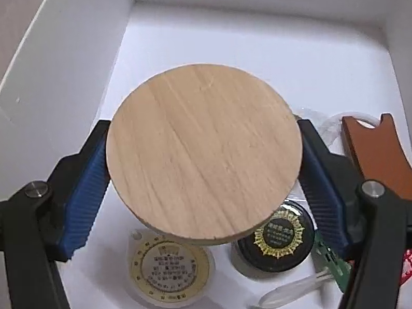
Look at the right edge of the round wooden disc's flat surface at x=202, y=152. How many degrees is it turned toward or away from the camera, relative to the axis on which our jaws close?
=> Toward by 2 degrees
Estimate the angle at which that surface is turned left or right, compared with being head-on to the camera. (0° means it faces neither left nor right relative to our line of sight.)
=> Left by 1 degree
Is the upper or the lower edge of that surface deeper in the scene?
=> Upper
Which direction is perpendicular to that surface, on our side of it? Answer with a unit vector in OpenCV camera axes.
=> [-0.01, -0.43, -0.90]
